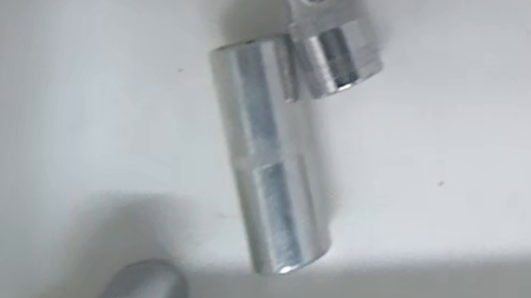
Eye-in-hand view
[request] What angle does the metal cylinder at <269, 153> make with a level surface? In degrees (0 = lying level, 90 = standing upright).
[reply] 0 degrees
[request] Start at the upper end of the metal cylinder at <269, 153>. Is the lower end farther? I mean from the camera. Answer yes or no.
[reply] Yes
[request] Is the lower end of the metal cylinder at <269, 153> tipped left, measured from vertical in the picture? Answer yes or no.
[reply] No
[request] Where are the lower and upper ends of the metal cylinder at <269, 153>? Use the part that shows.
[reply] <294, 270> and <246, 40>
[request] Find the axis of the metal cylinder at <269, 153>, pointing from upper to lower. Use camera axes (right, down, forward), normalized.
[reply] (0.24, 0.95, 0.19)
